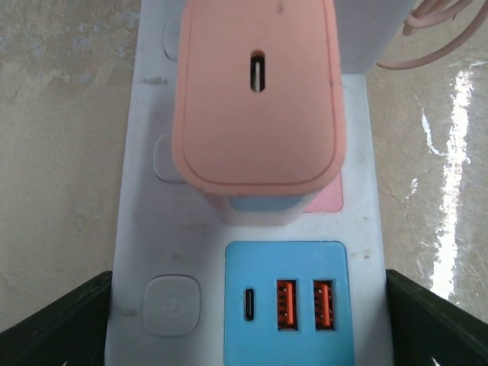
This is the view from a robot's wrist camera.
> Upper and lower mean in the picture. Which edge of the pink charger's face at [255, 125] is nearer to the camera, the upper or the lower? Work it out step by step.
Normal (right, down, forward): x=-0.02, y=-0.18, z=-0.98
Result: Lower
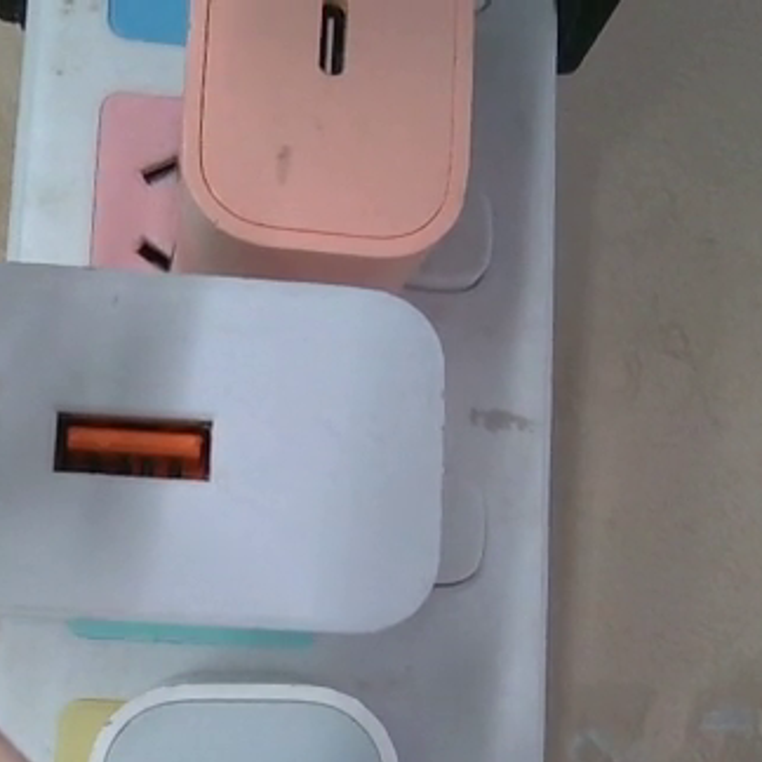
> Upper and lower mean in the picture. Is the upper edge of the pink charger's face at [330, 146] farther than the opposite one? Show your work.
Normal (right, down, forward): x=0.26, y=-0.25, z=-0.93
Result: Yes
